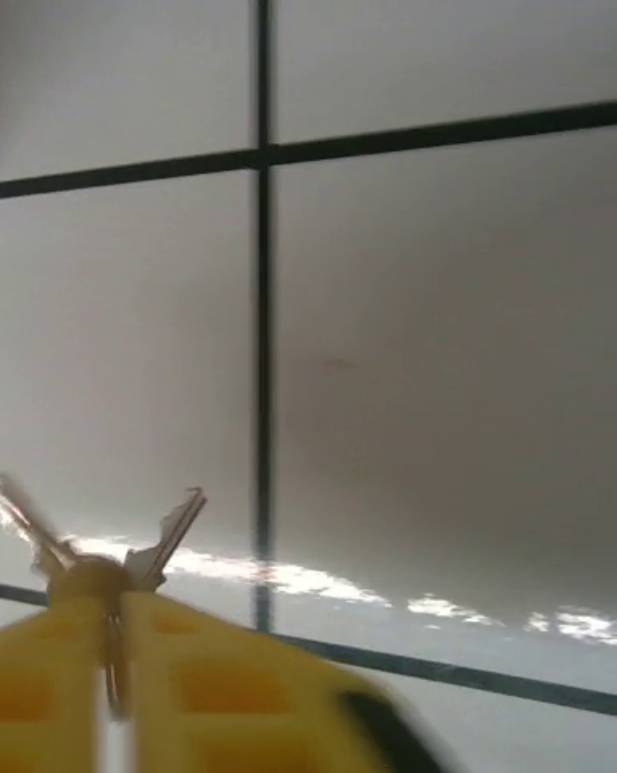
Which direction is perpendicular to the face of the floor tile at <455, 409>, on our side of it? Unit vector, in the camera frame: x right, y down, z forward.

x=-0.12, y=0.11, z=-0.99

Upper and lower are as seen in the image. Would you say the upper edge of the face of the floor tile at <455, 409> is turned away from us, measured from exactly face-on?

No

